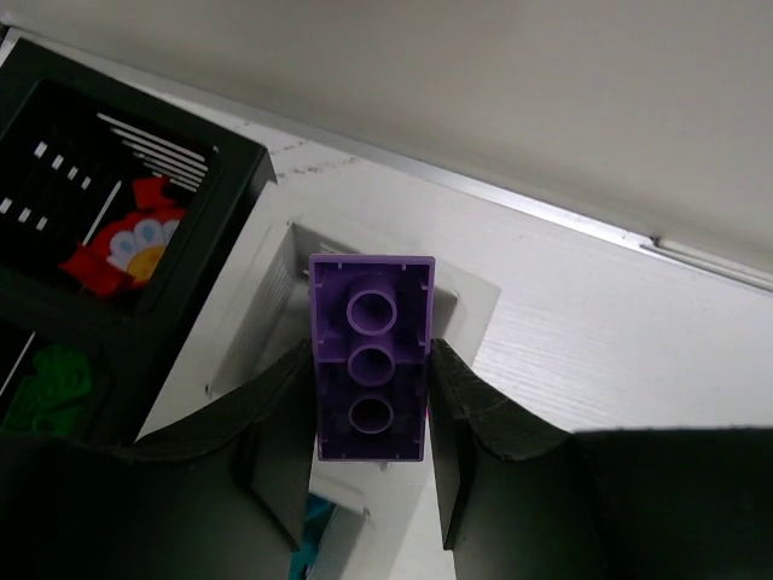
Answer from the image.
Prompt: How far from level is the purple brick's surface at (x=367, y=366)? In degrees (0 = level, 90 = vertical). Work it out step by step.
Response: Normal (right, down, forward): [0.02, 0.27, -0.96]
Up: [0.13, -0.17, -0.98]
Result: 26°

